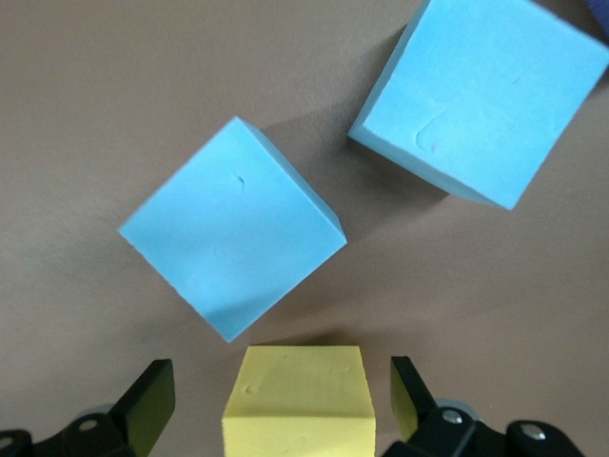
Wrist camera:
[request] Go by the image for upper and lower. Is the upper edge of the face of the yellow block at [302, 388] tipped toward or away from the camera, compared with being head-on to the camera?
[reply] away
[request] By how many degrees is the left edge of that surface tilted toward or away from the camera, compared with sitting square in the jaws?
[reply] toward by 1°
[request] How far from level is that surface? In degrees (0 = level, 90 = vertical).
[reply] 88°
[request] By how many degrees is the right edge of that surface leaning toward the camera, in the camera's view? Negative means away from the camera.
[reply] 0
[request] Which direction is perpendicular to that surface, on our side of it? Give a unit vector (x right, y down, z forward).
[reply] [0.00, -0.97, -0.24]
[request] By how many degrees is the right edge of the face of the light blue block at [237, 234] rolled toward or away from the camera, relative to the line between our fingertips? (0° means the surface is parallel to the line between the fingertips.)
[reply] toward by 2°
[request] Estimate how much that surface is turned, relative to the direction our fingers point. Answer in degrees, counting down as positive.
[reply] 4
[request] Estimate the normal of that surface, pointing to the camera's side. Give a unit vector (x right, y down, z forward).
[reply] [-0.03, 0.19, -0.98]
